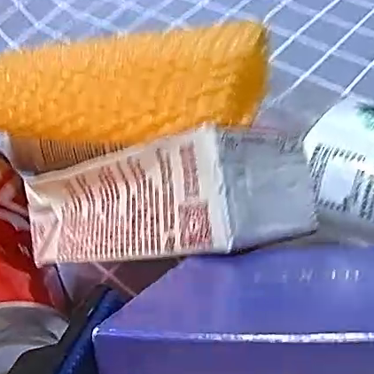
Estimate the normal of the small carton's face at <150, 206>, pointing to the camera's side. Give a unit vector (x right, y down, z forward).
(-0.72, -0.07, -0.70)
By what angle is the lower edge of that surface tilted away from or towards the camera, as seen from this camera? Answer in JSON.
{"direction": "towards", "degrees": 4}
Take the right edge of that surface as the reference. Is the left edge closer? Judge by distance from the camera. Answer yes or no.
no
